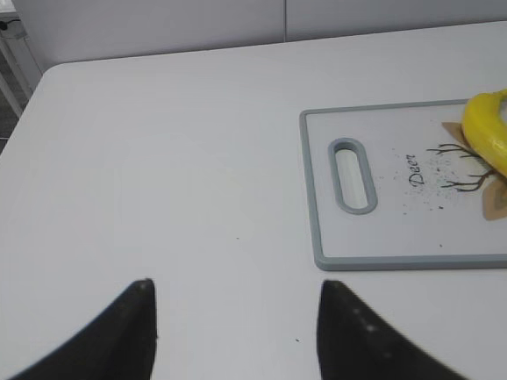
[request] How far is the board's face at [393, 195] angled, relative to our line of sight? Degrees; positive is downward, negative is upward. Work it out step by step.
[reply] Normal (right, down, forward): (-0.08, -0.67, -0.74)
Result: -42
